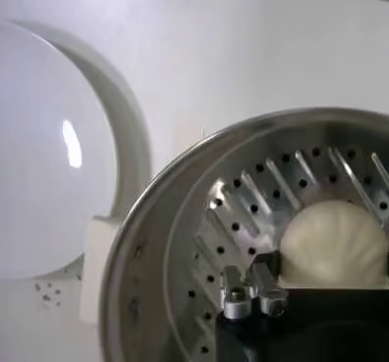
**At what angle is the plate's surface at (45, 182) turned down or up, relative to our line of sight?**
12° down

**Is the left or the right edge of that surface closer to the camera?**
the right edge

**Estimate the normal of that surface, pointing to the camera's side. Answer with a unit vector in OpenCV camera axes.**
(-0.43, 0.14, -0.89)

